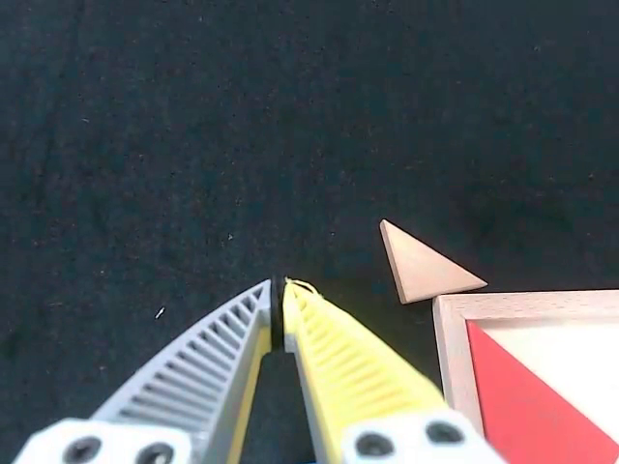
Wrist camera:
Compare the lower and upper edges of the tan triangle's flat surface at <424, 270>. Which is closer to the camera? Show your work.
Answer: Normal (right, down, forward): (0.06, -0.30, -0.95)
Result: Lower
